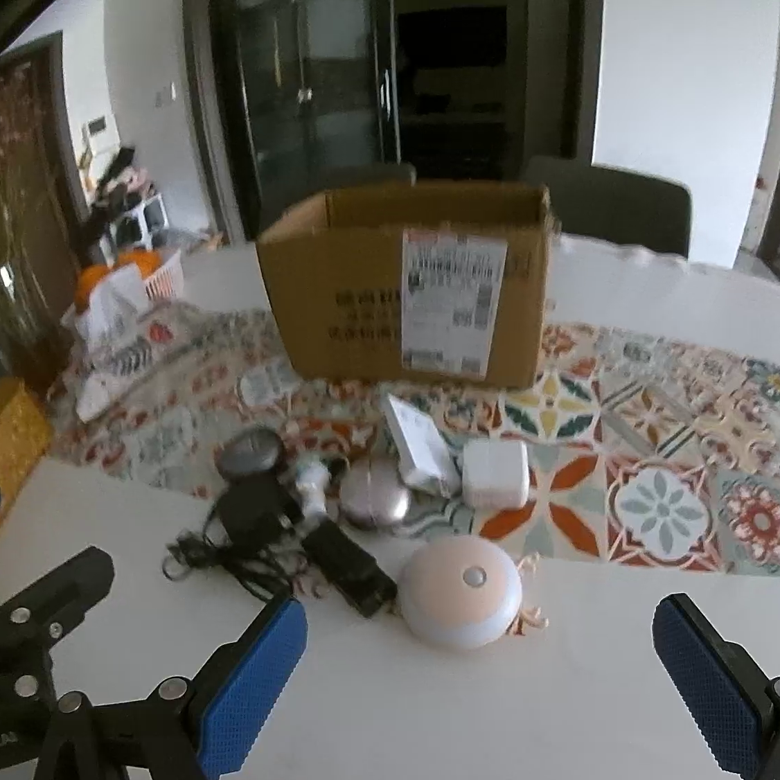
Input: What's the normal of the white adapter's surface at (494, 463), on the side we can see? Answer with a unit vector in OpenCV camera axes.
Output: (-0.14, -0.72, -0.68)
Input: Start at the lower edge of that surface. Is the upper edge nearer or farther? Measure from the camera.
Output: Farther.
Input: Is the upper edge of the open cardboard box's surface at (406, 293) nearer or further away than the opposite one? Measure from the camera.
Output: Nearer.
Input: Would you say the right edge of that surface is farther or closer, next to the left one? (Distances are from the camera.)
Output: Closer.
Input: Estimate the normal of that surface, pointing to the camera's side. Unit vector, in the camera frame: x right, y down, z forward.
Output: (-0.24, 0.65, -0.72)
